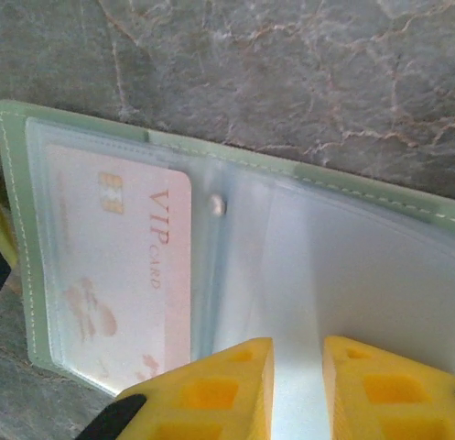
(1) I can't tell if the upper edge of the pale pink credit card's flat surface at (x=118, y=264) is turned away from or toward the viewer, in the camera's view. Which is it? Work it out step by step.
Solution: Normal (right, down, forward): (-0.54, 0.26, -0.80)
Result: toward
